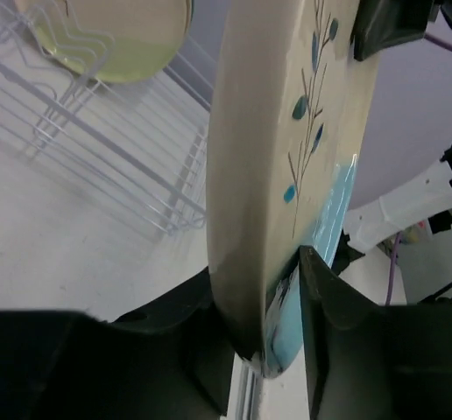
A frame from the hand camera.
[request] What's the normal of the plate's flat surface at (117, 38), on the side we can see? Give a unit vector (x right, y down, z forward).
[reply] [0.05, 0.52, -0.85]
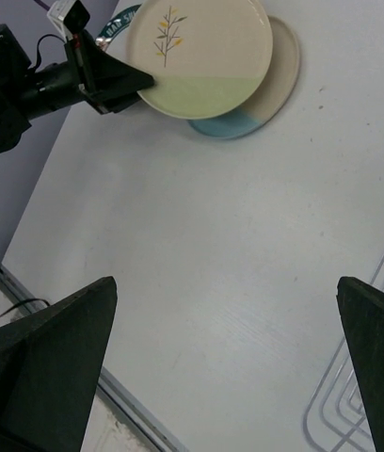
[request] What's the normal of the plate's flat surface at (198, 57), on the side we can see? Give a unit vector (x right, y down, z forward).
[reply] [-0.25, -0.09, -0.96]
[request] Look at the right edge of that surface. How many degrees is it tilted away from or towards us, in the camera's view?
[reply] 15° towards
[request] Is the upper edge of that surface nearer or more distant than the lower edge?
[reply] more distant
